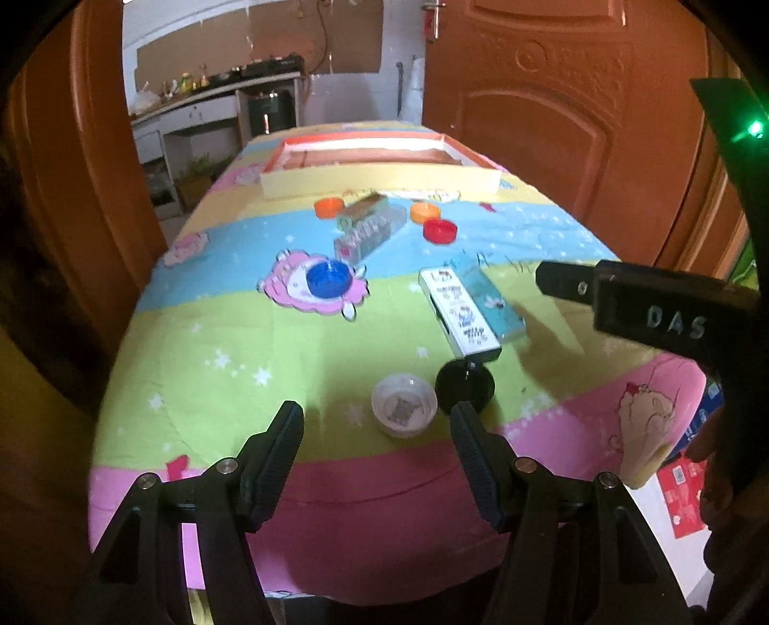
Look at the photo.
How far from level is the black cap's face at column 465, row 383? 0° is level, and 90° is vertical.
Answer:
9 degrees
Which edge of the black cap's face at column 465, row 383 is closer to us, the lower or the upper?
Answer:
lower
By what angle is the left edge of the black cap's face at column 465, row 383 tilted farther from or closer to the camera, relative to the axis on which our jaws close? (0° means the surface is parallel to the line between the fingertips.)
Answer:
3 degrees farther
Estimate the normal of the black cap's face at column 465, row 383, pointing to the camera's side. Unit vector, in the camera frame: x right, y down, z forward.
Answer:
(-0.02, -0.59, -0.80)
